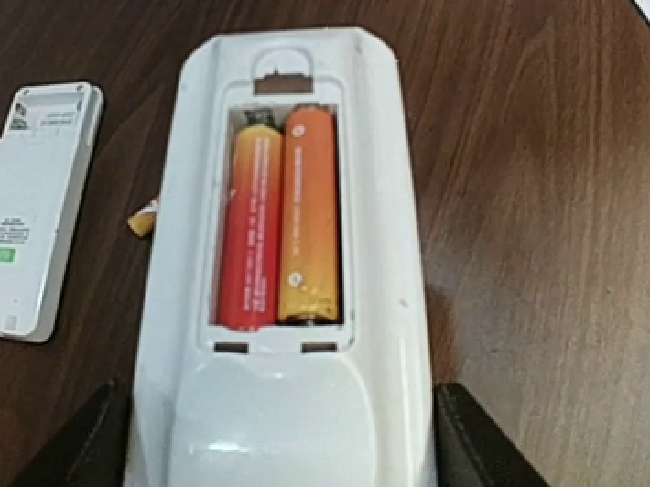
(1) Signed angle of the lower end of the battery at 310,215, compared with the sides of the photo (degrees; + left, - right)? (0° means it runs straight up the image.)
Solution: 0
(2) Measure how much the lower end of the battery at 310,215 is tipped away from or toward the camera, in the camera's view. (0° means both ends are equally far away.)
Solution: toward by 31 deg
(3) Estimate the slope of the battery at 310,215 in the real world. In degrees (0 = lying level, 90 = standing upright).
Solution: 8 deg
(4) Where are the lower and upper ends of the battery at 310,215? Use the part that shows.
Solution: 310,323 and 310,107
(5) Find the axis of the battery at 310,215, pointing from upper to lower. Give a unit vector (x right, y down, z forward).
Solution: [0.01, 0.89, -0.46]
